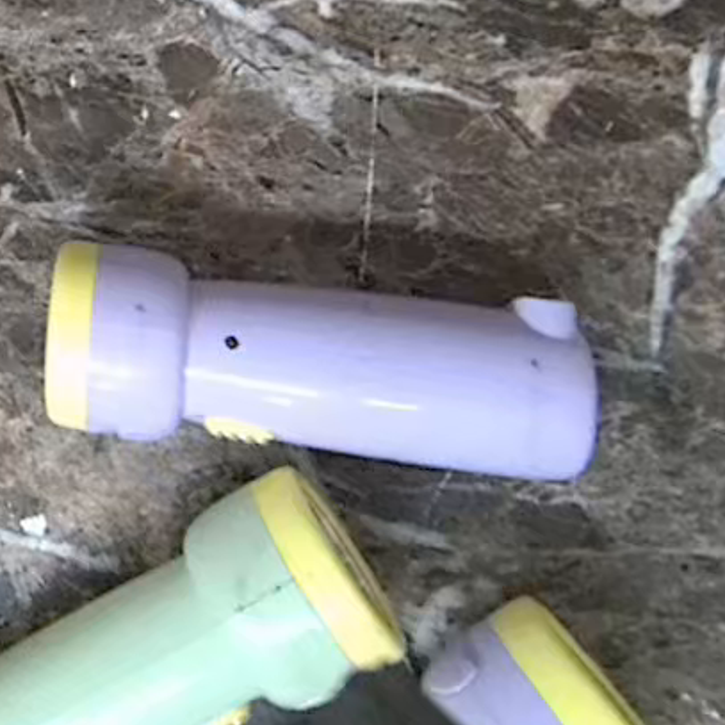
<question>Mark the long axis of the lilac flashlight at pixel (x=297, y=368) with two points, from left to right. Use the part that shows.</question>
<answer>(x=47, y=331) and (x=596, y=413)</answer>
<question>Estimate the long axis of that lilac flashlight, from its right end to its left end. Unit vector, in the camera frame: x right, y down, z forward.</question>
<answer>[-0.98, -0.10, -0.20]</answer>
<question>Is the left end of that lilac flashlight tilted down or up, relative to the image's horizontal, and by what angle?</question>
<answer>Up by 9°.</answer>
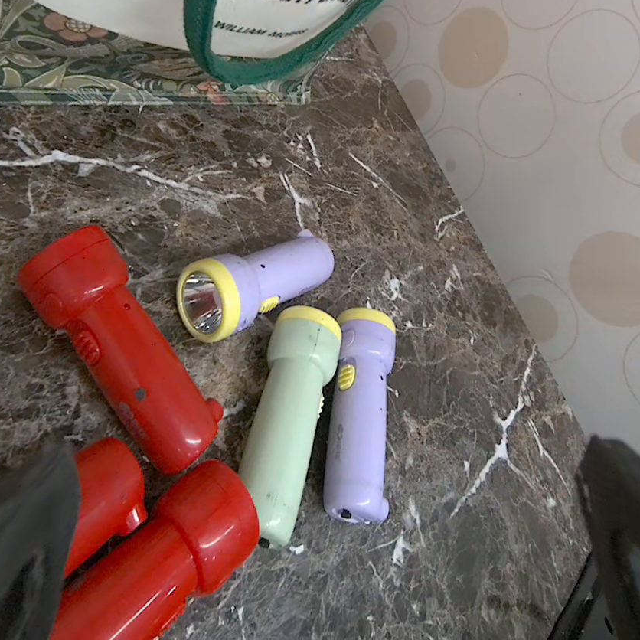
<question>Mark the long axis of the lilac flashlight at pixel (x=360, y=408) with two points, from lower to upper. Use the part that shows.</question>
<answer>(x=351, y=521) and (x=368, y=308)</answer>
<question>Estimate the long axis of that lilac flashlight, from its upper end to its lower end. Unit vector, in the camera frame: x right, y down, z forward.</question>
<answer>[-0.14, 0.87, -0.47]</answer>
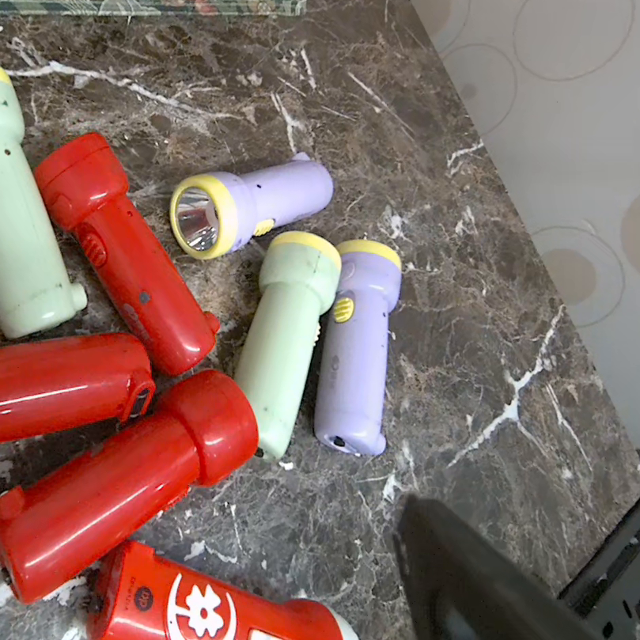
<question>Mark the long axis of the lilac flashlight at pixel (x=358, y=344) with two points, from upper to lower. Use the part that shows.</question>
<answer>(x=374, y=241) and (x=341, y=450)</answer>
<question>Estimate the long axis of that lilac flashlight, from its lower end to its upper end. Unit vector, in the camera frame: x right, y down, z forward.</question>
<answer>[0.20, -0.89, 0.41]</answer>
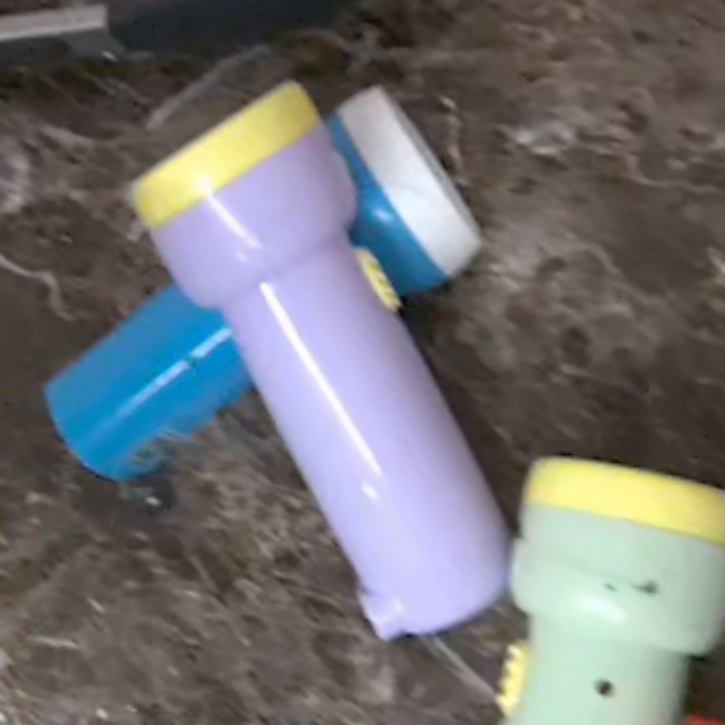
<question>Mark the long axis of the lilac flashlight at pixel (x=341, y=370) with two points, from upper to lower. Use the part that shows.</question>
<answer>(x=209, y=129) and (x=474, y=614)</answer>
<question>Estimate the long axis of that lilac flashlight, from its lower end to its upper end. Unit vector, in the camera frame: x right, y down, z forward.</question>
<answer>[-0.49, -0.85, -0.21]</answer>
